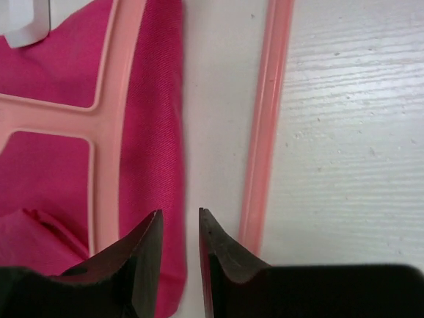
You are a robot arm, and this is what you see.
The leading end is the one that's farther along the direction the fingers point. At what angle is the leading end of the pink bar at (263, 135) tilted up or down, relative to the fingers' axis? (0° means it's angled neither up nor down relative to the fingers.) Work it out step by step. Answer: Ends: upper (280, 0); lower (247, 252)
Axis, lower to upper (right, down, forward): [0.12, -0.99, 0.00]
Fingers: [-0.05, -0.72, 0.69]
Result: 44 deg up.
